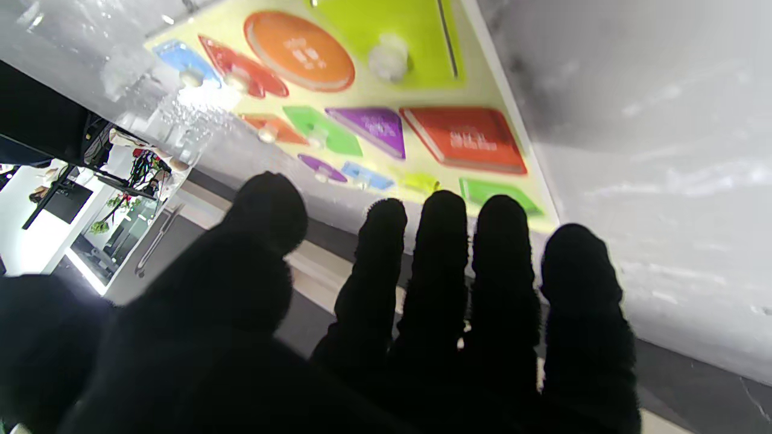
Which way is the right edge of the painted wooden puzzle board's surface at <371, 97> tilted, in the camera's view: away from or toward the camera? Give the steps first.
Normal (right, down, forward): [-0.40, 0.89, -0.21]
Result: Toward.
